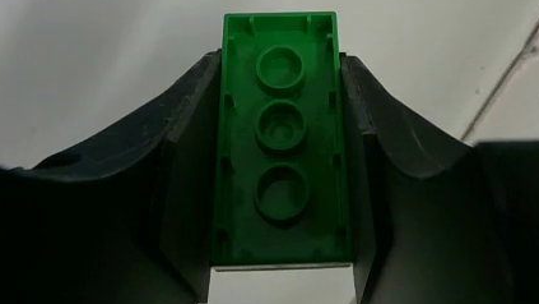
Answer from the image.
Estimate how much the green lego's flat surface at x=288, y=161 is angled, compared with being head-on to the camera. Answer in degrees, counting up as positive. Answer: 18
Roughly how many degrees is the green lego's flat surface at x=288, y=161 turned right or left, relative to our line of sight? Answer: 0 deg
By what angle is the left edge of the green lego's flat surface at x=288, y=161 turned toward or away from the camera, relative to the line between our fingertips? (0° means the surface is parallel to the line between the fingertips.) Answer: toward the camera by 2 deg
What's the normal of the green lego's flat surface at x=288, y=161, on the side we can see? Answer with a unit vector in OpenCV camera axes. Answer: x=-0.04, y=-0.32, z=-0.95
